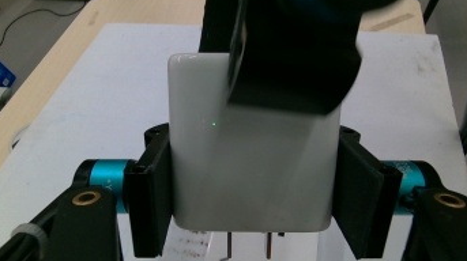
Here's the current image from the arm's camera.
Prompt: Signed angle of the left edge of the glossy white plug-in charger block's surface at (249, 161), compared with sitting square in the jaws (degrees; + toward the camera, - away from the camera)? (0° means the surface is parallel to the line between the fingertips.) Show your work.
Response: Normal (right, down, forward): x=0.03, y=0.19, z=-0.98
Line between the fingertips: x=1.00, y=0.00, z=0.04
Result: -1

